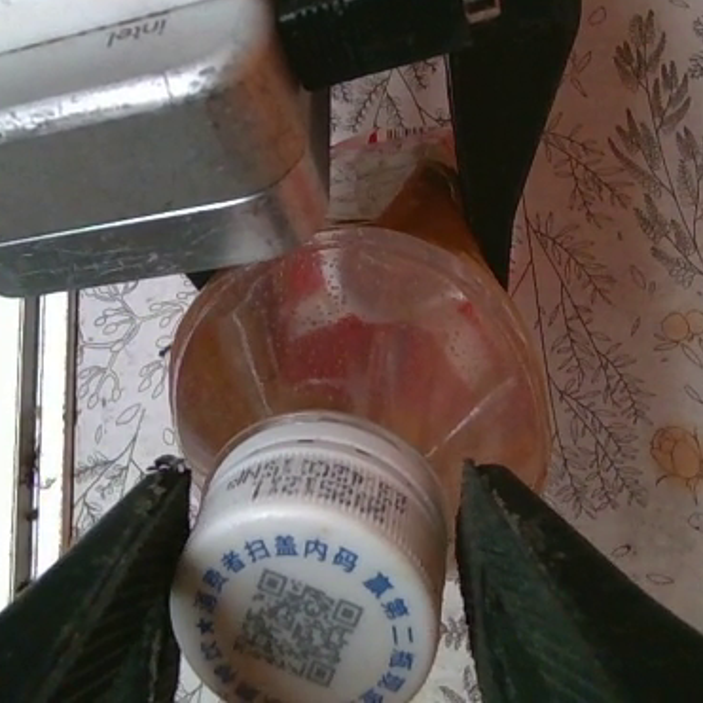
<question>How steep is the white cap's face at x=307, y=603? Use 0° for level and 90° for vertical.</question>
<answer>25 degrees</answer>
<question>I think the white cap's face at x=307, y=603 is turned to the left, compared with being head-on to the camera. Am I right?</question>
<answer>yes</answer>
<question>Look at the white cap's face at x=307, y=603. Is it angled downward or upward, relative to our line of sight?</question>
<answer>downward</answer>
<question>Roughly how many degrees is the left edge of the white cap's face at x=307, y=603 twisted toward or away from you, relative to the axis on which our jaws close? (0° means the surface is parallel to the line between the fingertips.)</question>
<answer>away from me by 10 degrees</answer>
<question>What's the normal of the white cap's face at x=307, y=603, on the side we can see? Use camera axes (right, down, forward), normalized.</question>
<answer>(-0.13, 0.37, -0.92)</answer>
